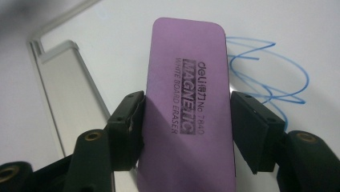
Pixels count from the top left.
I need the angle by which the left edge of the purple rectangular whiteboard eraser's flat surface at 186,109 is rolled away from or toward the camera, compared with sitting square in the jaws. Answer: 1 deg toward
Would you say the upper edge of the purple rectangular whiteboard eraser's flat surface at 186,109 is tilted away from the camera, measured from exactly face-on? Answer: yes
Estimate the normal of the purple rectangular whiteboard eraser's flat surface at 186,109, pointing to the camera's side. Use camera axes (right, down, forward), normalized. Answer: x=0.03, y=-0.30, z=-0.95
